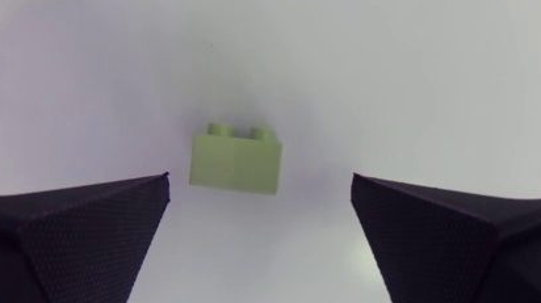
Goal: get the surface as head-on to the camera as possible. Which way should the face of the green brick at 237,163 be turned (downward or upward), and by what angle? turn it upward by 4 deg
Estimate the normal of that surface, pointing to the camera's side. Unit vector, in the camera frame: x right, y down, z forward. (-0.01, 0.03, -1.00)
